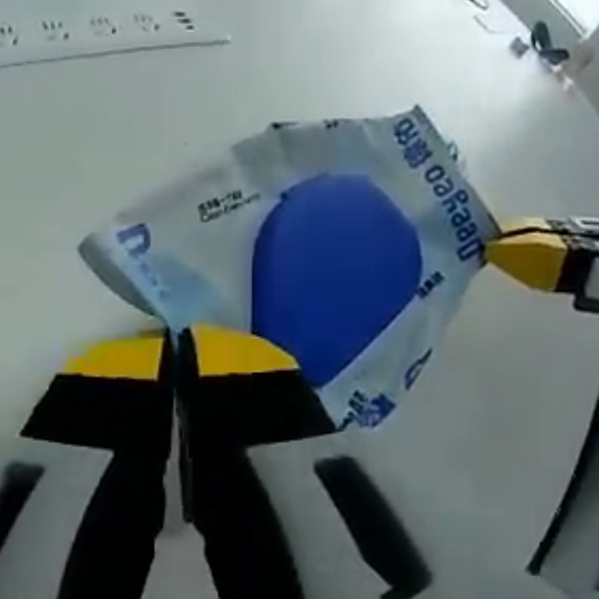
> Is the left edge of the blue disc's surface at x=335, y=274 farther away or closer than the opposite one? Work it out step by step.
Normal (right, down, forward): (0.67, -0.05, -0.74)
Result: Closer.
